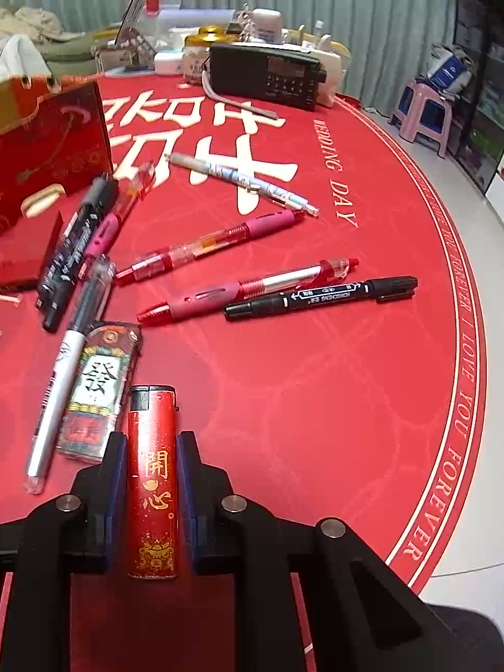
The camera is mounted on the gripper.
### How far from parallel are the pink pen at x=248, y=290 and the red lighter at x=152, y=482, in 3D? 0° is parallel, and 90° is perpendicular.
75 degrees

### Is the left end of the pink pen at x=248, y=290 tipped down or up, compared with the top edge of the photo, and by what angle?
Down by 14 degrees

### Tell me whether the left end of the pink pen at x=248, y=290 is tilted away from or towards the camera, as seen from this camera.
Towards

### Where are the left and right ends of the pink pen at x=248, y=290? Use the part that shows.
x=137, y=320 and x=358, y=264

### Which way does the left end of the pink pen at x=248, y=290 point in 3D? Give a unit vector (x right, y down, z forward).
[-0.89, 0.27, -0.36]

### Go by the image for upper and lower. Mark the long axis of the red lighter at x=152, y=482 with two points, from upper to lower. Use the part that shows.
x=150, y=385 and x=154, y=578

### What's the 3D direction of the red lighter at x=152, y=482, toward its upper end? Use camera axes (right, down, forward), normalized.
[-0.15, -0.88, 0.45]

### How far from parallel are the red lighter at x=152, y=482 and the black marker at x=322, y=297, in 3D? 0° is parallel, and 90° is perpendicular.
82 degrees

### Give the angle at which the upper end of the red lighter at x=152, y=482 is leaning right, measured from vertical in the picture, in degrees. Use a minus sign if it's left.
-1

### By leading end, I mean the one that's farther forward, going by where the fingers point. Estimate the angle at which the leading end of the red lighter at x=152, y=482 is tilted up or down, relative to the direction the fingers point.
Up by 51 degrees

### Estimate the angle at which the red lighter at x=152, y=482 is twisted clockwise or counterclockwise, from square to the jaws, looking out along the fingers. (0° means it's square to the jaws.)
Counterclockwise by 2 degrees

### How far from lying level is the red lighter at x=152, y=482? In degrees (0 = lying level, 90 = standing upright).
4 degrees

